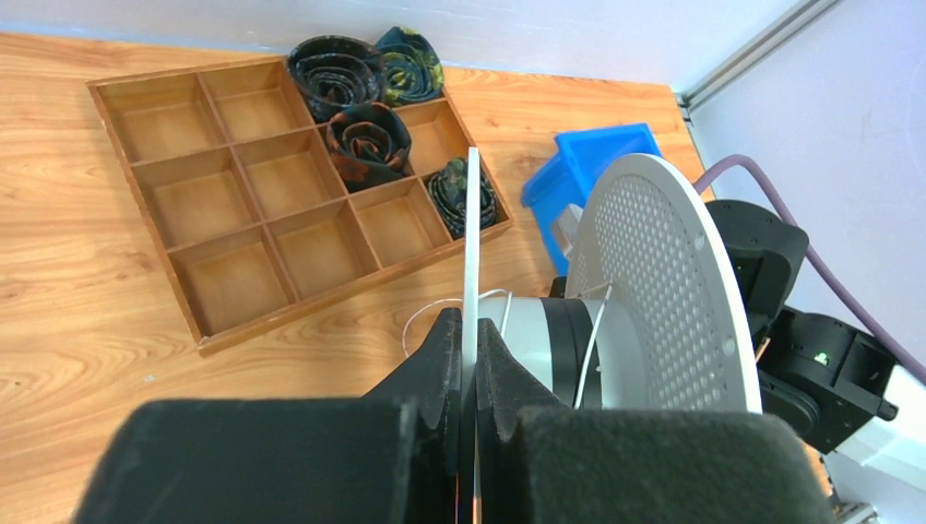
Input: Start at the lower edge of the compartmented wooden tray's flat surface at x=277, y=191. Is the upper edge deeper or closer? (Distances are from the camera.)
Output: deeper
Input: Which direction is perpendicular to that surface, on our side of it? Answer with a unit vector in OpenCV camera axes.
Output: x=0.39, y=-0.32, z=-0.86
